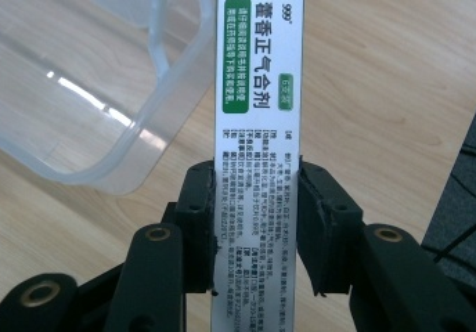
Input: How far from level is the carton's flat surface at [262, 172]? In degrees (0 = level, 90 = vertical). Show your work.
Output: Normal (right, down, forward): (0.03, 0.00, -1.00)
Up: (0.08, -0.25, -0.97)
Result: 14 deg
